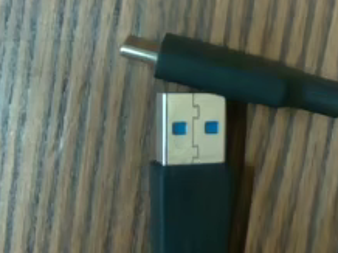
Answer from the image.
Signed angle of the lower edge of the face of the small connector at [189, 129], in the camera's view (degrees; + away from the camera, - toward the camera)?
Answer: -4
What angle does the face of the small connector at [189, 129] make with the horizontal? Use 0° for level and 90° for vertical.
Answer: 9 deg
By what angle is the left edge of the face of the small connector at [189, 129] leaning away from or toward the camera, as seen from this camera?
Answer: toward the camera by 9 deg
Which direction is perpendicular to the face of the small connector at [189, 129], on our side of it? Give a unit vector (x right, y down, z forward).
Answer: [0.11, -0.08, -0.99]
